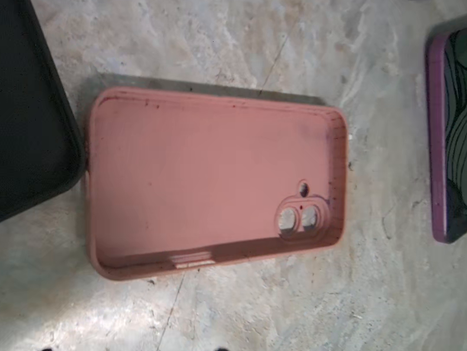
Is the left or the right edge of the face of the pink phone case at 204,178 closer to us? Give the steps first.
Normal (right, down, forward): [0.65, 0.05, -0.76]
Result: Left
